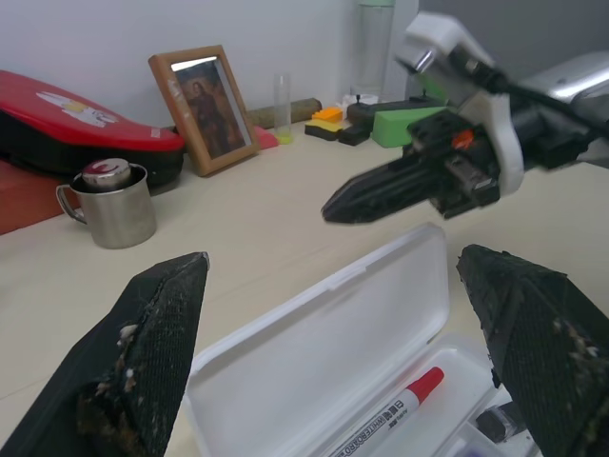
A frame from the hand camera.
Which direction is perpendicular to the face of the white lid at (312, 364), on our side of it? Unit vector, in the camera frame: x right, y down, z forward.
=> x=0.62, y=0.20, z=-0.76
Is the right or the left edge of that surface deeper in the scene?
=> The right edge
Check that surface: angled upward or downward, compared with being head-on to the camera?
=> Downward
